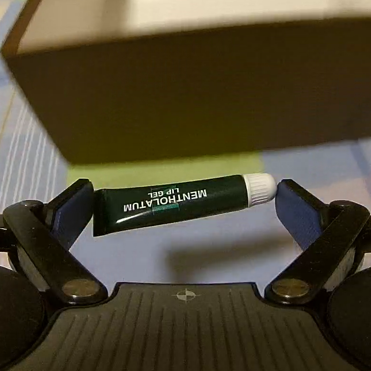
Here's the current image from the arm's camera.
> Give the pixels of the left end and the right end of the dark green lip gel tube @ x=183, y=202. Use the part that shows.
x=90, y=215 and x=276, y=184
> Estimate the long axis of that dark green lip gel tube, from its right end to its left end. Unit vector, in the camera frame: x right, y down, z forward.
(-0.98, 0.17, -0.10)
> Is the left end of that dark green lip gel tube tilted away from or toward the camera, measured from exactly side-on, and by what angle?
5 deg toward
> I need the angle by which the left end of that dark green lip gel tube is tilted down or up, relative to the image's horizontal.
10 deg down
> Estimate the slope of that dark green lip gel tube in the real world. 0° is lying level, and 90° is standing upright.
7 deg
